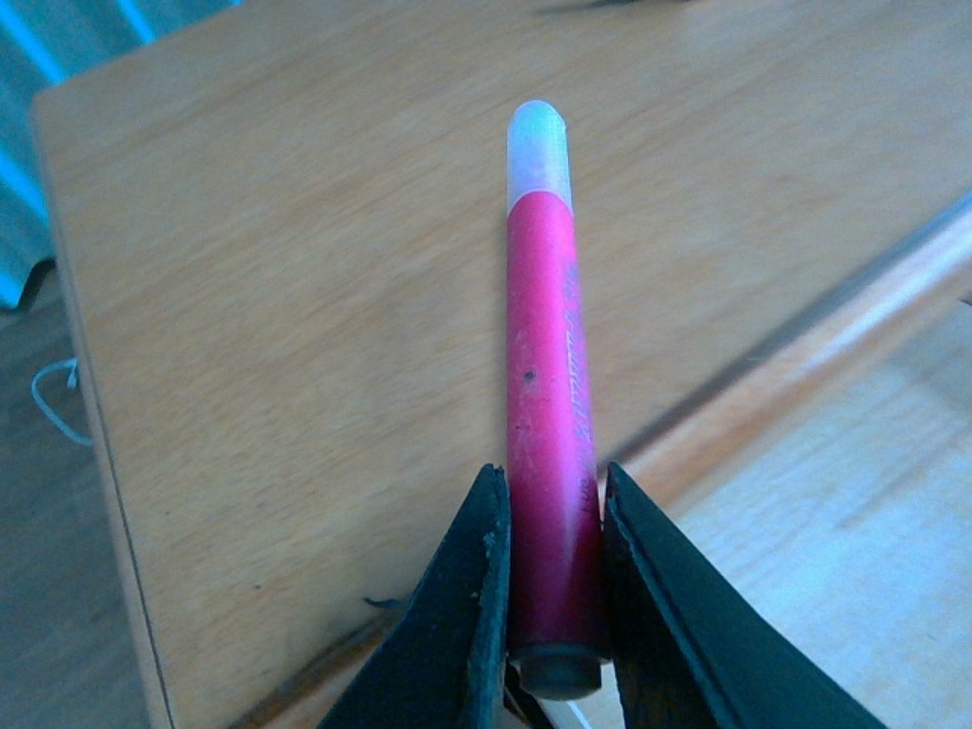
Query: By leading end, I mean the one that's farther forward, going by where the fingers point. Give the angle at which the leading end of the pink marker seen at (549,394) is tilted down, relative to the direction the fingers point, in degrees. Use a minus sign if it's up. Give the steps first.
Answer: Ends: upper (533,100); lower (564,699)
Axis, lower to upper (right, down, forward): [0.02, -0.78, 0.62]
Fingers: [0.00, -0.49, 0.87]
Result: -22
